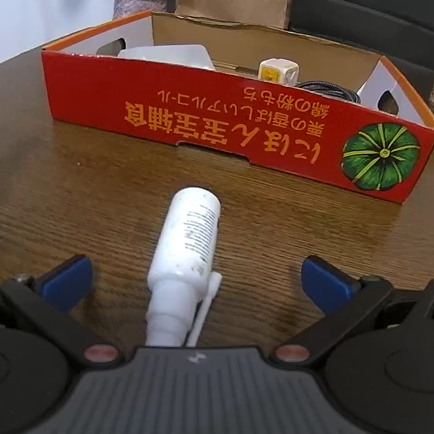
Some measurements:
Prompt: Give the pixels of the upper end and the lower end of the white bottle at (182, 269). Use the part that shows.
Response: (196, 187) and (169, 350)

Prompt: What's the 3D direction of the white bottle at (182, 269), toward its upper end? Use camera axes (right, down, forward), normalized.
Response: x=0.08, y=-0.78, z=0.62

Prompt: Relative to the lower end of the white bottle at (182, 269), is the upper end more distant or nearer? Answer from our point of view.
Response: More distant

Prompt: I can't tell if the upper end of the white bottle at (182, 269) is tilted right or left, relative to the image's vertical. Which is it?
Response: Right

